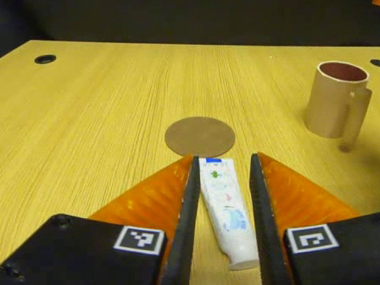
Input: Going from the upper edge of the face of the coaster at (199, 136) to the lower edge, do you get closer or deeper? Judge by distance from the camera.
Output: Closer
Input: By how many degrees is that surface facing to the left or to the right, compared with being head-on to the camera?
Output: Left by 1 deg
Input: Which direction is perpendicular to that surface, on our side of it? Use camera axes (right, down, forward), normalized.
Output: [-0.03, -0.73, -0.68]
